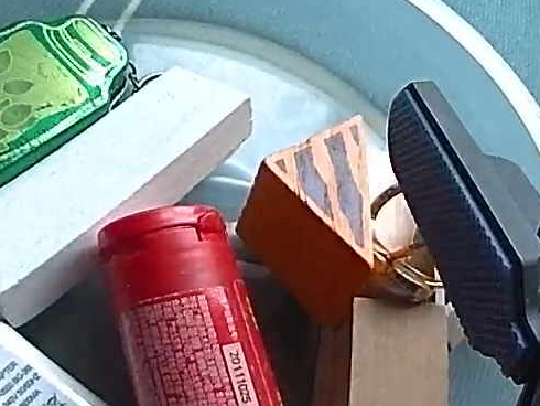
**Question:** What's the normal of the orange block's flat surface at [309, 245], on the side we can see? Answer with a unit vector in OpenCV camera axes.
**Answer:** x=-0.65, y=0.36, z=-0.67

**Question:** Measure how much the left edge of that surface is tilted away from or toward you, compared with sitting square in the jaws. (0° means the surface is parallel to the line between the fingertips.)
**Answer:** Away by 49 deg.

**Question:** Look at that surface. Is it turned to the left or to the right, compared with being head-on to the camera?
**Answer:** Left.

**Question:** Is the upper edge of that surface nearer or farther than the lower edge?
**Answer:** Nearer.

